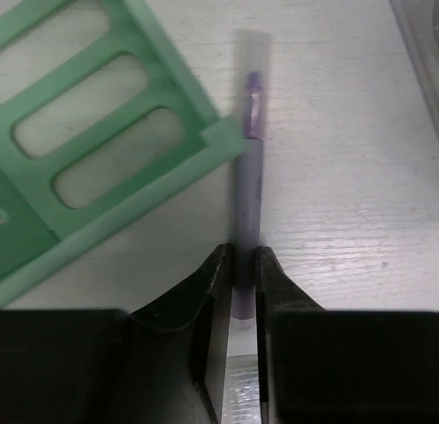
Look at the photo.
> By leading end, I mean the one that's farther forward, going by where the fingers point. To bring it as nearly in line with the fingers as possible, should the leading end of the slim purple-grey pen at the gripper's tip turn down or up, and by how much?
turn it down by 49°
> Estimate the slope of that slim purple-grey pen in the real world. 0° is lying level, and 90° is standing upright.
1°
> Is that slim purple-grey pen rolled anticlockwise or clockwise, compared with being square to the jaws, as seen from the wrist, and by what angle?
clockwise by 5°
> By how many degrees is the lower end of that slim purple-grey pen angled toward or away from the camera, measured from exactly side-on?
away by 7°
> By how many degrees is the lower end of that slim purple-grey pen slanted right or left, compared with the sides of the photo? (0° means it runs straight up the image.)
left by 4°
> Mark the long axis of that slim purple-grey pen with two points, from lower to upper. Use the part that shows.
241,319 and 256,72
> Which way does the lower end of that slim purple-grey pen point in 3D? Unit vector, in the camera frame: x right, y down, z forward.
x=-0.05, y=0.99, z=0.16
